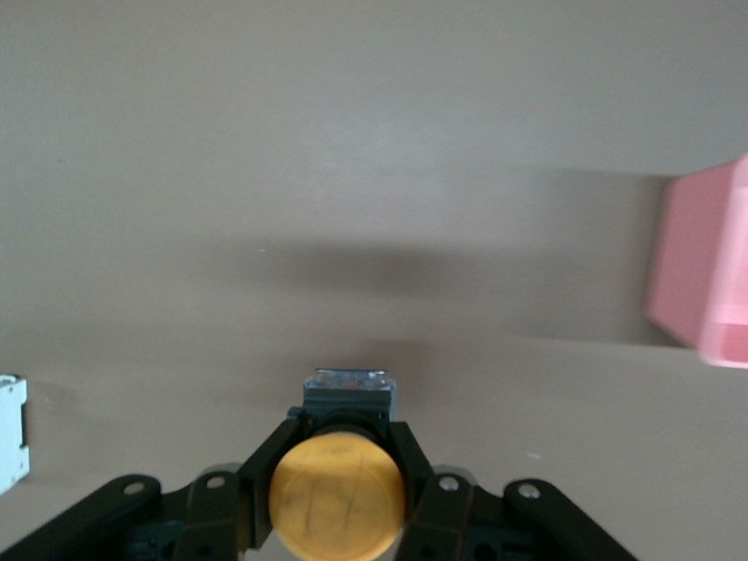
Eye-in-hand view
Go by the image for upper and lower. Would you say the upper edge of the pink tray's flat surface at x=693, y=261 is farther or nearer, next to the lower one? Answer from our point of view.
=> farther
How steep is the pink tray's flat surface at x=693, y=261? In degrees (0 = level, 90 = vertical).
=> 83°
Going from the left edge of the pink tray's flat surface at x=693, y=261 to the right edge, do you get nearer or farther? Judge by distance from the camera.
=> nearer
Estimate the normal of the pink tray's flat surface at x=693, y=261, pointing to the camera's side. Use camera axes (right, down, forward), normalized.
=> (-0.99, -0.09, 0.15)
